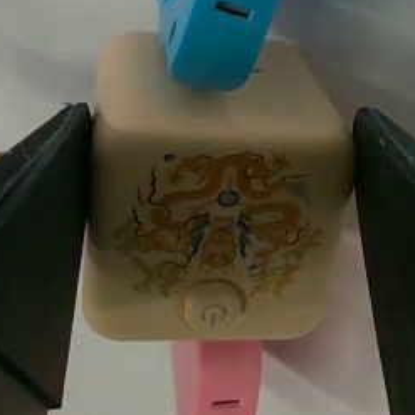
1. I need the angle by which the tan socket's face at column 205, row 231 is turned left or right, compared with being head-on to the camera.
4 degrees right
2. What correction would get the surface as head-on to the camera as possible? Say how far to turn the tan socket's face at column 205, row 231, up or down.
turn it 34 degrees up
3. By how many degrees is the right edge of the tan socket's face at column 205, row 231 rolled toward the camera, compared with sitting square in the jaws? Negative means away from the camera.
-6
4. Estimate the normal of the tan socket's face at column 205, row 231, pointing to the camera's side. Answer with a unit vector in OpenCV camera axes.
[0.07, 0.53, -0.85]
